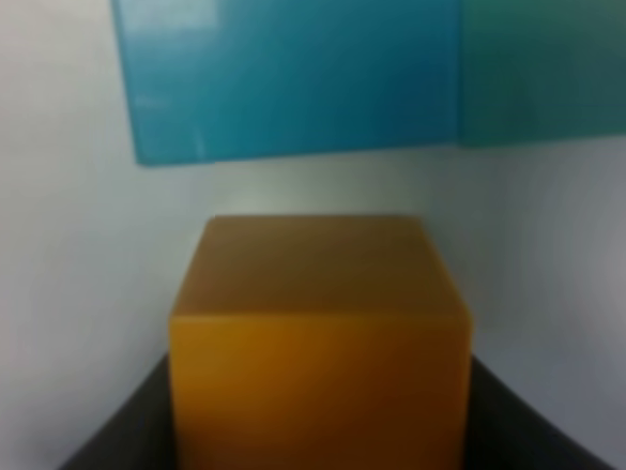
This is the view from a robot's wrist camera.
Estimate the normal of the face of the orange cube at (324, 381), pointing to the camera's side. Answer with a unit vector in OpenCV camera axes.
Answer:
(0.06, 0.29, -0.96)
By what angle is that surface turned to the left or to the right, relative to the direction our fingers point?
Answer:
1° left
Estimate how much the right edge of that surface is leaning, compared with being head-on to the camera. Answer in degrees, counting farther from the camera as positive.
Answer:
5
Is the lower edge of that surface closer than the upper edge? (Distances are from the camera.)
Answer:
no
